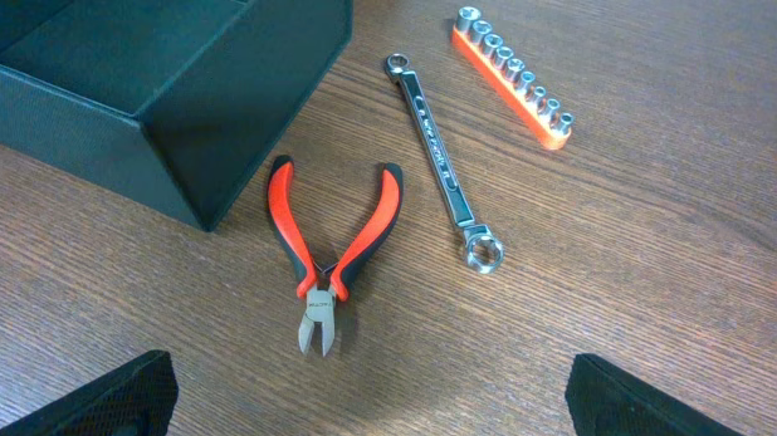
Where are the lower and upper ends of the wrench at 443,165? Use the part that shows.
487,274 and 396,52
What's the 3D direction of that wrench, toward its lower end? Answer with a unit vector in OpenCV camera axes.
[0.27, 0.86, -0.44]
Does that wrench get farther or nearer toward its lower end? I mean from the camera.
Nearer
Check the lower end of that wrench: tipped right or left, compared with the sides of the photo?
Right
